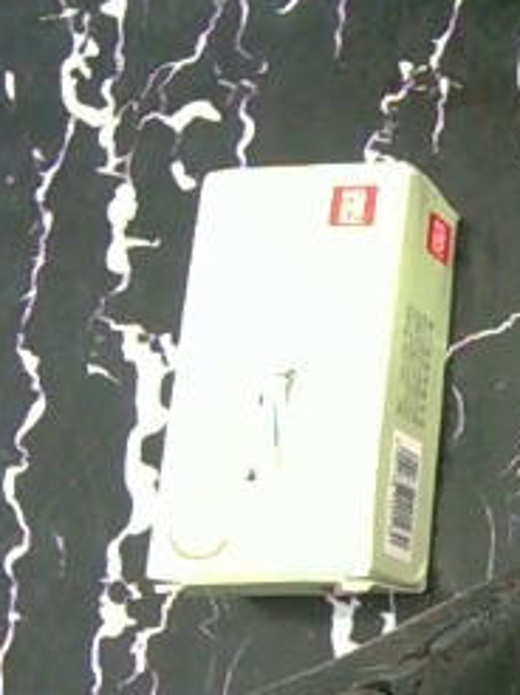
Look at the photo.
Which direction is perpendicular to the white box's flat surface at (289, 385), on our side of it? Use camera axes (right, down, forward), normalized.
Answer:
x=-0.47, y=-0.34, z=-0.82
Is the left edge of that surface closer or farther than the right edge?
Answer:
Farther
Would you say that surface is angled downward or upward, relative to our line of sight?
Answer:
Upward
